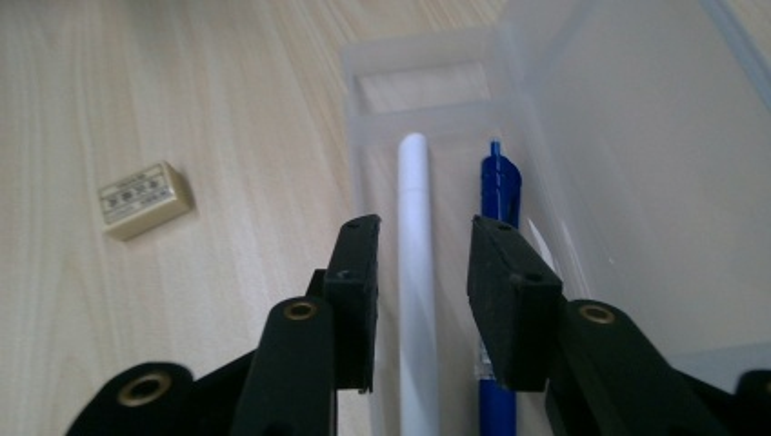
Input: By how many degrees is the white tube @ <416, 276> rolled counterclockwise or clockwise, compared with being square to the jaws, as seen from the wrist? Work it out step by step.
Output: Ends: upper <412, 133>; lower <420, 435>
Axis, lower to upper (right, down, forward): x=0.00, y=-0.92, z=0.38
Fingers: x=-0.01, y=-0.29, z=0.96
Result: 0°.
